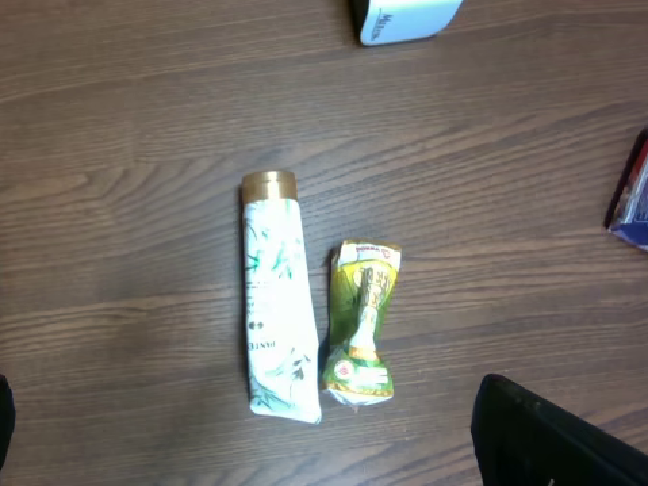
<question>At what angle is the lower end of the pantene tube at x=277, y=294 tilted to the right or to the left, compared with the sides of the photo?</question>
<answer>To the right by 3 degrees.</answer>
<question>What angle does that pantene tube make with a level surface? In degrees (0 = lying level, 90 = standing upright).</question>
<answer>0 degrees.</answer>
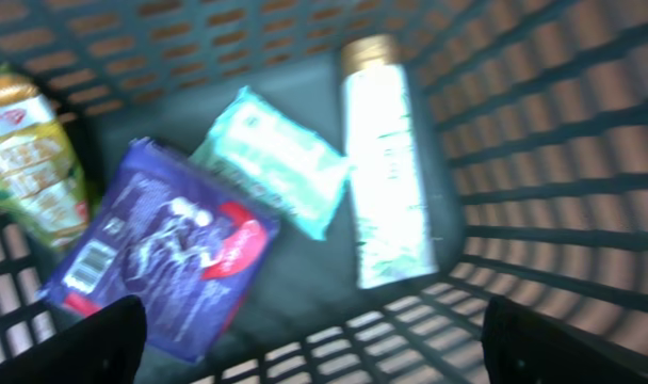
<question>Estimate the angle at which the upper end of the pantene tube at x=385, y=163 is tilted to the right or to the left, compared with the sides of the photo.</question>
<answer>To the left by 8 degrees.</answer>
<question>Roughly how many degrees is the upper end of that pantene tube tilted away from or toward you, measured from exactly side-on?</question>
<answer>Toward me by 1 degree.</answer>
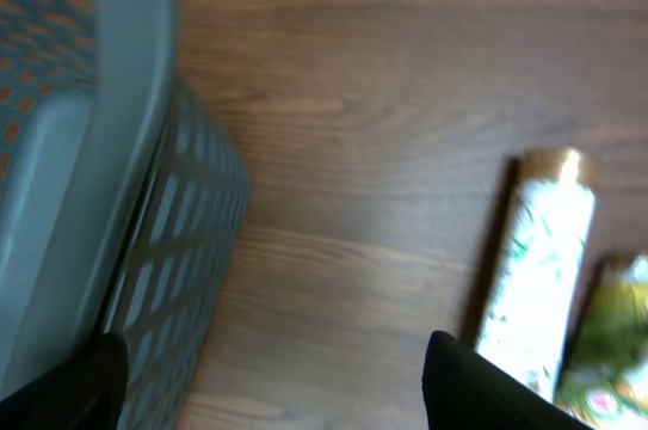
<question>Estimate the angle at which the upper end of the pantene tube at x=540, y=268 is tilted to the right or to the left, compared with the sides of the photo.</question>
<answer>To the right by 13 degrees.</answer>
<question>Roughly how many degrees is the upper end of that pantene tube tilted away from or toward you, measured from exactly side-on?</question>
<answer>Toward me by 2 degrees.</answer>
